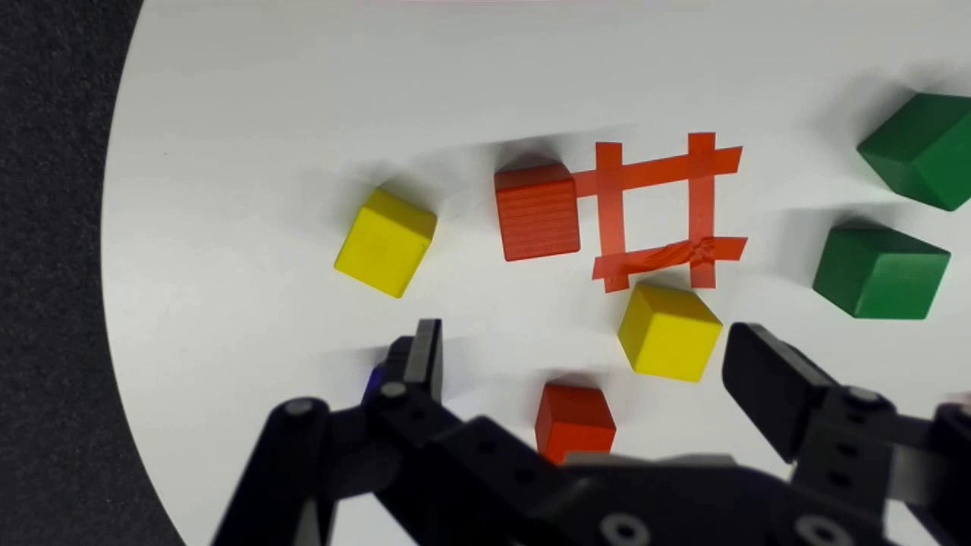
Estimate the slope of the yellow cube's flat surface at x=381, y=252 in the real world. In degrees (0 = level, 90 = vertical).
0 degrees
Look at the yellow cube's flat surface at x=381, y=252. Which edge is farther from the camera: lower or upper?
Lower
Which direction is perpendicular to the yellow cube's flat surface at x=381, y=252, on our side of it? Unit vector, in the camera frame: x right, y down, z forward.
[0.01, 0.37, -0.93]
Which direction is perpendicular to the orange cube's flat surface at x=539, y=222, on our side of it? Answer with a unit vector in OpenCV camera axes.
[0.01, 0.41, -0.91]
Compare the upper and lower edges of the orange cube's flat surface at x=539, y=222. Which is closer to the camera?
Upper
